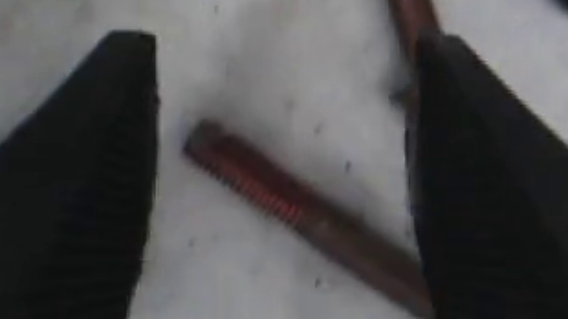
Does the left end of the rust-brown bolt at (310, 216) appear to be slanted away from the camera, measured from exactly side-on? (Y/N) N
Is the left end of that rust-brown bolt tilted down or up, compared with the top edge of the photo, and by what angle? Up by 35°
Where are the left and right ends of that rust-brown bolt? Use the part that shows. (192, 134) and (438, 305)
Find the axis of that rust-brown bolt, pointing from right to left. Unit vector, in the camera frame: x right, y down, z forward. x=-0.83, y=-0.54, z=-0.15
